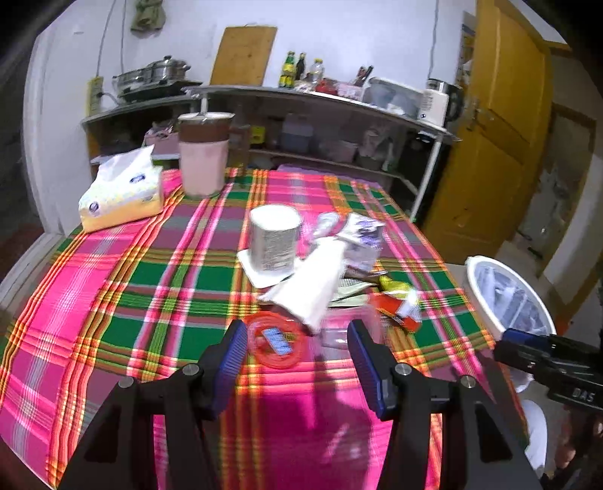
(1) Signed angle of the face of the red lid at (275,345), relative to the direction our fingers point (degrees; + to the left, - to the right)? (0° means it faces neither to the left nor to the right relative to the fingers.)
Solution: 7
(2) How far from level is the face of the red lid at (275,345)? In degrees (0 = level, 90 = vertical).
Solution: 66°
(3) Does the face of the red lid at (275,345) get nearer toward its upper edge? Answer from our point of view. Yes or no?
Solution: Yes
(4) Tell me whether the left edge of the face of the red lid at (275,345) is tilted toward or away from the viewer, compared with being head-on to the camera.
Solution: Away
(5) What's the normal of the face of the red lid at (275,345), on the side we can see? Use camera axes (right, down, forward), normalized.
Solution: x=-0.10, y=0.17, z=-0.98
